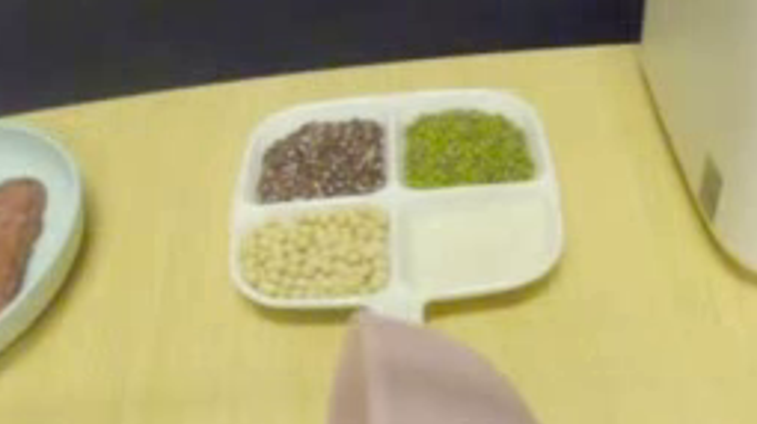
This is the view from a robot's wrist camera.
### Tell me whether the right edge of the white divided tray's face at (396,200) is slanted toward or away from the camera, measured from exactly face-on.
toward

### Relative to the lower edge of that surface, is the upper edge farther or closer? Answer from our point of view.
farther

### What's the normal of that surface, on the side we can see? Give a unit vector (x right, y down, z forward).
[-0.16, -0.71, -0.69]

